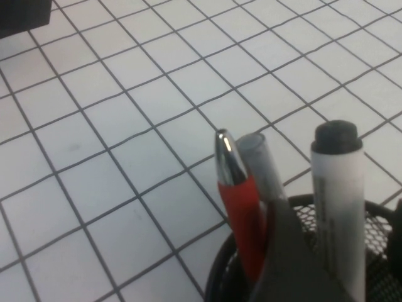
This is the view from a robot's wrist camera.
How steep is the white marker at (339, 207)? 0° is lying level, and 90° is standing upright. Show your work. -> Ends: upper (334, 120); lower (346, 300)
Axis, lower to upper (right, down, forward): (-0.17, -0.94, -0.30)
Up: (0.02, -0.61, -0.79)
Result: 54 degrees
